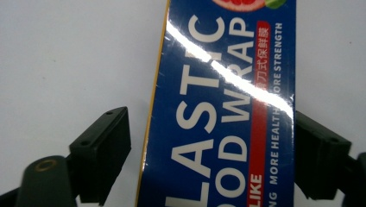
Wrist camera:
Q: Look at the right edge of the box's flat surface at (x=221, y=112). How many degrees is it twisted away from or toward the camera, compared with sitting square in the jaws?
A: 2° toward
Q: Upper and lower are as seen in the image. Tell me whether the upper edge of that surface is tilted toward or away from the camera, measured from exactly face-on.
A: away
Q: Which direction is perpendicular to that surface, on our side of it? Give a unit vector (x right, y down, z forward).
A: (-0.03, -0.20, -0.98)
